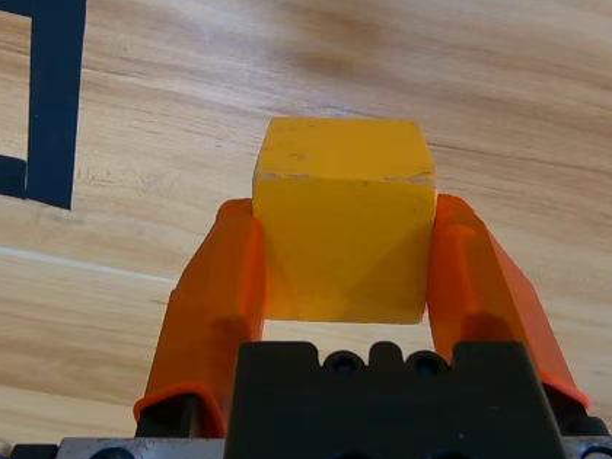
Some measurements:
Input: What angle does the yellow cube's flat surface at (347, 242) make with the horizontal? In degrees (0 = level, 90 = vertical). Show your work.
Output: Normal (right, down, forward): x=-0.05, y=0.49, z=-0.87
Up: x=0.00, y=0.52, z=-0.85
Result: 3°.
